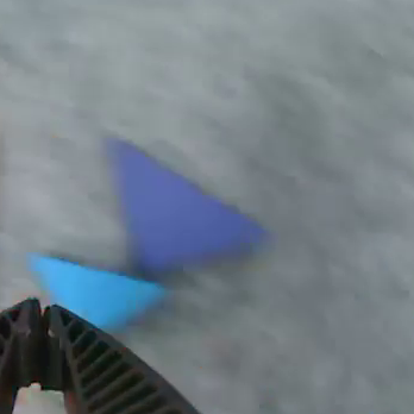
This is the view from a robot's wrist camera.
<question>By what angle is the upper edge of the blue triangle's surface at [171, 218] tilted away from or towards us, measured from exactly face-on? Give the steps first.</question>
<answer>Normal (right, down, forward): (0.34, -0.15, -0.93)
Result: away by 8 deg</answer>
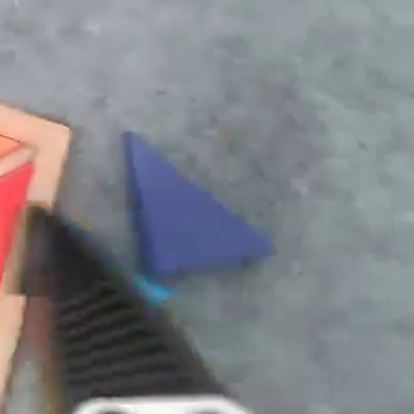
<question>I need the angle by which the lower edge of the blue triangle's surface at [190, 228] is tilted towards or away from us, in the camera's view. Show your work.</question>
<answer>Normal (right, down, forward): (0.47, -0.09, -0.88)
Result: towards by 3 deg</answer>
